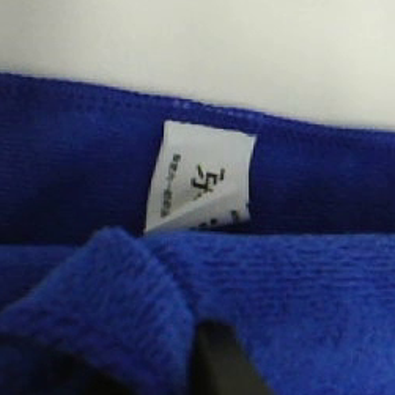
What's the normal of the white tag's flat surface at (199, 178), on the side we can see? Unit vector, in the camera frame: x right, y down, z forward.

(0.42, 0.05, -0.91)

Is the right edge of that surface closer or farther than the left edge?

Farther.

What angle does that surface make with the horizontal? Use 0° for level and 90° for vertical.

1°.

